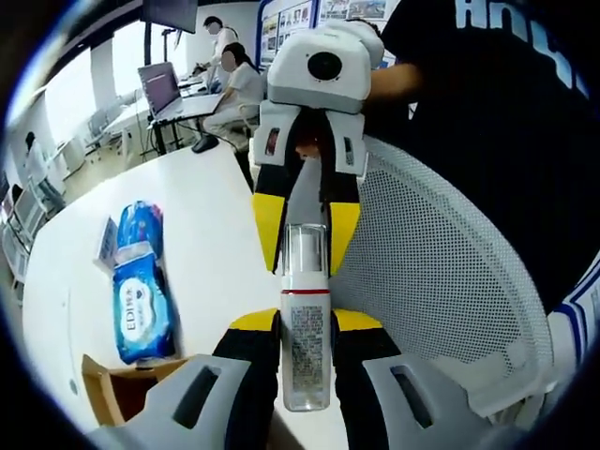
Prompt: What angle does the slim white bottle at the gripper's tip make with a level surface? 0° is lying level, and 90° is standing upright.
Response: 24°

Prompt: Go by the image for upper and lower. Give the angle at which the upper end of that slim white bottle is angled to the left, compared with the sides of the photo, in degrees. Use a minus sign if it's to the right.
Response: 1

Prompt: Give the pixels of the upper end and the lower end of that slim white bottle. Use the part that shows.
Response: (304, 222) and (307, 412)

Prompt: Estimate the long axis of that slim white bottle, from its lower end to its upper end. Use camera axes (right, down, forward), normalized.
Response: x=0.00, y=-0.95, z=0.30

